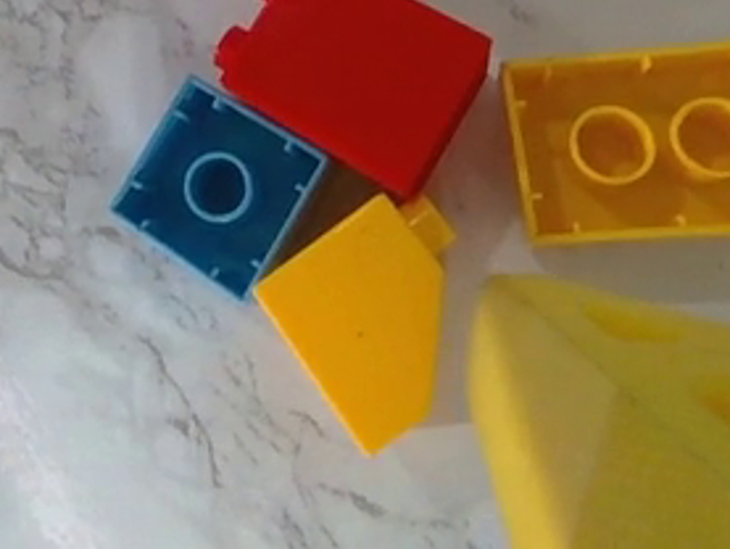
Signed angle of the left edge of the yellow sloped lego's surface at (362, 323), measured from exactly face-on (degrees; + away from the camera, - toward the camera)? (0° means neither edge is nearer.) 5
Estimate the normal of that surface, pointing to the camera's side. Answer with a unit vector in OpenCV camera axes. [-0.08, -0.03, -1.00]
